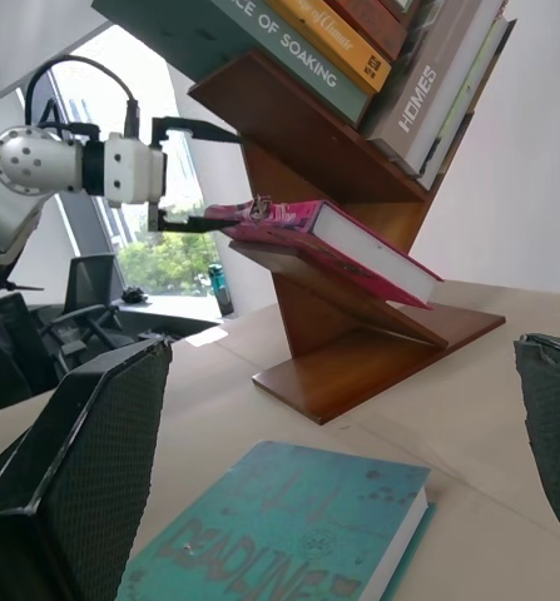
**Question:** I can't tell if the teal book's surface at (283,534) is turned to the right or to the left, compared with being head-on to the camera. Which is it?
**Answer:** Left

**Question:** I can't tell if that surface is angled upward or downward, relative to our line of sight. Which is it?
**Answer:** Up

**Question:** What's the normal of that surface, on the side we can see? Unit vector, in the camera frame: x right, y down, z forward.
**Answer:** (-0.28, -0.92, -0.28)

